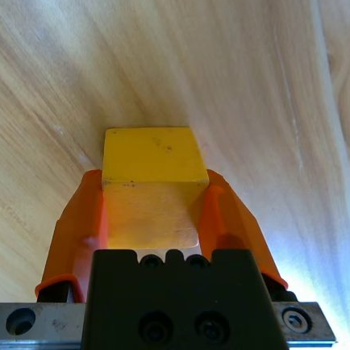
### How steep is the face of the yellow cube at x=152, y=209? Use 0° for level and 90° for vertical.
4 degrees

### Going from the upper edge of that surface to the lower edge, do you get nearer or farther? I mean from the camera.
farther

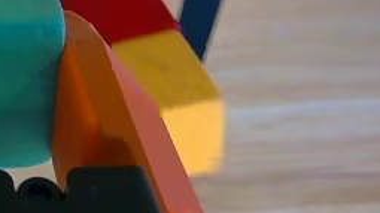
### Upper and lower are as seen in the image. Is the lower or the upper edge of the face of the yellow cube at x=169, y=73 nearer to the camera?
the lower edge

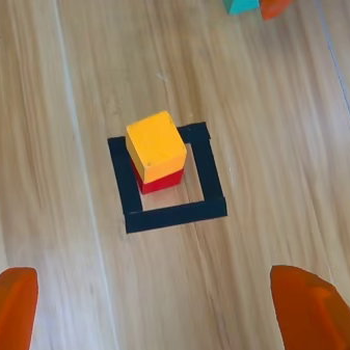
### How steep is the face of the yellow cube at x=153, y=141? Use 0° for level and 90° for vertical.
1 degree

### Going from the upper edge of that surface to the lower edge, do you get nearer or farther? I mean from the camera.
nearer

